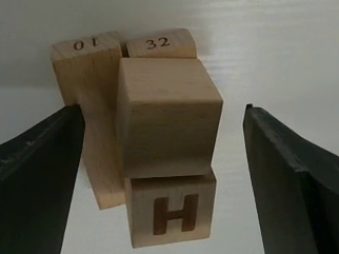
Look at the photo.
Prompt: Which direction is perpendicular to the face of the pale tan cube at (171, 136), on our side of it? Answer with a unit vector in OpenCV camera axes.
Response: [0.19, 0.59, -0.79]

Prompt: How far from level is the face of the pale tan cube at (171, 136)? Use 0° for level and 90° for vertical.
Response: 1°

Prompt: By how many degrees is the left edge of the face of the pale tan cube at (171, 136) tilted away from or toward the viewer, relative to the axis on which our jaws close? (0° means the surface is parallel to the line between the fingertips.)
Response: Toward by 12°

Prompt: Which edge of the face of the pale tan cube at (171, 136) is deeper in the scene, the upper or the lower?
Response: Lower

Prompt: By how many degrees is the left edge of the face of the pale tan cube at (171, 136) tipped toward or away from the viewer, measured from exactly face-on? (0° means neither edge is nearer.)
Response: Toward by 14°

